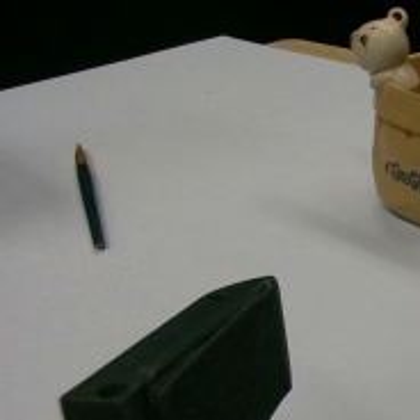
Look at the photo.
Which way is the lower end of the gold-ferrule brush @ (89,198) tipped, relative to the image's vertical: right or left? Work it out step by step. Ends: lower (100,250); upper (78,144)
Result: Right.
